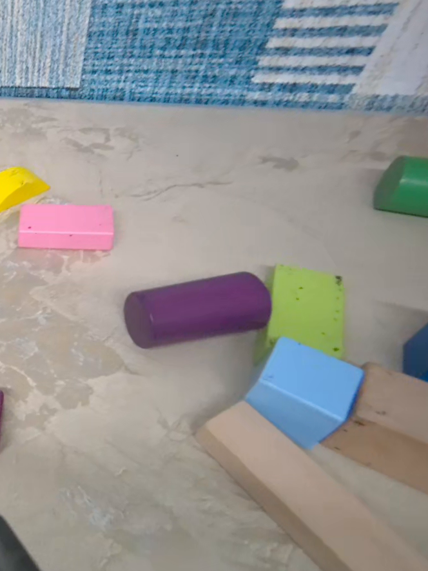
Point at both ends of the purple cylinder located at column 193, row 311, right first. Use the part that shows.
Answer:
column 271, row 296 and column 126, row 324
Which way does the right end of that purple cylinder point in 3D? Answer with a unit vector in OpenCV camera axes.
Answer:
[0.83, -0.19, 0.52]
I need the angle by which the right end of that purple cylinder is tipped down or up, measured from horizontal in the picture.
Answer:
Up by 11 deg
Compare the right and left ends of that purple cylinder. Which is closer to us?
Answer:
The left end
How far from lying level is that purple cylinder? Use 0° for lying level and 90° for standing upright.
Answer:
1 deg
